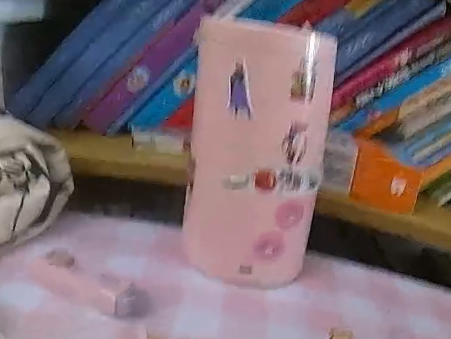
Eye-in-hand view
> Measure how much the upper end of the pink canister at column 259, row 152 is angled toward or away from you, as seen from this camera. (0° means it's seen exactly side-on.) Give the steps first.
Ends: upper column 271, row 22; lower column 240, row 283
Axis, lower to upper (right, down, forward): (0.12, -0.95, -0.28)
Result: Toward me by 15°
